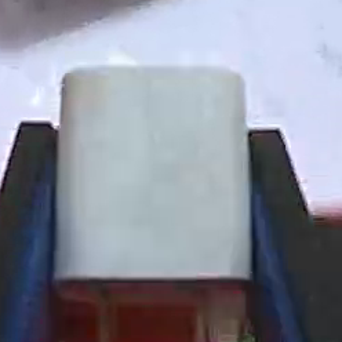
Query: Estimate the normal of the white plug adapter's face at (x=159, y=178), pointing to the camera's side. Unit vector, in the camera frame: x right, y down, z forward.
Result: x=0.03, y=-0.28, z=-0.96
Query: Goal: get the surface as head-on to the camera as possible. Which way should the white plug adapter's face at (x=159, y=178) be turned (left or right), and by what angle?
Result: turn it left by 1°
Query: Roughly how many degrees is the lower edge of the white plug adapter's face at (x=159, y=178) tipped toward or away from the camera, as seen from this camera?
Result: toward the camera by 16°
